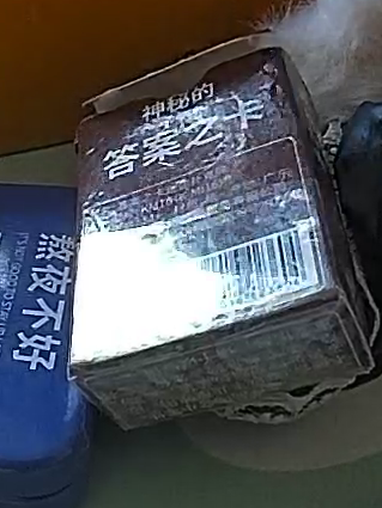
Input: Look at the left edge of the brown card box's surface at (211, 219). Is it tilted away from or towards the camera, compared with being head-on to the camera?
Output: Away.
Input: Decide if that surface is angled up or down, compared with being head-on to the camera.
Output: Up.
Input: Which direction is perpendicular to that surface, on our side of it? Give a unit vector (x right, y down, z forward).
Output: (-0.32, -0.64, -0.70)
